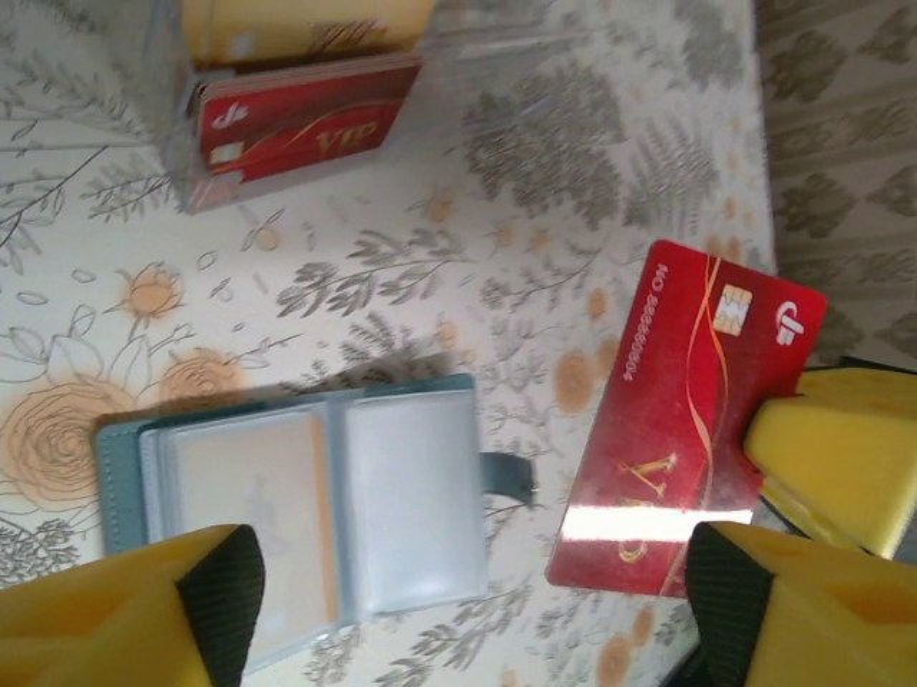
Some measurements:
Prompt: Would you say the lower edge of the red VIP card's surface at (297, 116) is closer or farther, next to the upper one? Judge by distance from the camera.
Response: farther

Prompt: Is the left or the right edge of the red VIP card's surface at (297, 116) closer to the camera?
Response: the left edge

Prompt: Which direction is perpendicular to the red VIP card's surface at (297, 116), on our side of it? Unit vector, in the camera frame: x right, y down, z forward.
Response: x=0.57, y=0.82, z=-0.10

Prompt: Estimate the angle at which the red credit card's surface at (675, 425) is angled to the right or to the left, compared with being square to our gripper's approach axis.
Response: 15 degrees to the right

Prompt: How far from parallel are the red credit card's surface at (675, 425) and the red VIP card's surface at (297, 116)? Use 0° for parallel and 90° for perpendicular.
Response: 69 degrees

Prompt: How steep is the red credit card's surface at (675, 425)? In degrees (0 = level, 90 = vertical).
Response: 28 degrees

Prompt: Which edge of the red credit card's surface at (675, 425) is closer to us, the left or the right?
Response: the left edge

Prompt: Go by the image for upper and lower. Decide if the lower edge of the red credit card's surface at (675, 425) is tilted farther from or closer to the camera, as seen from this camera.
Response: farther from the camera

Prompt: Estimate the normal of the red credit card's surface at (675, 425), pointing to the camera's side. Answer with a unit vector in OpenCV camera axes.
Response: x=0.23, y=0.17, z=-0.96

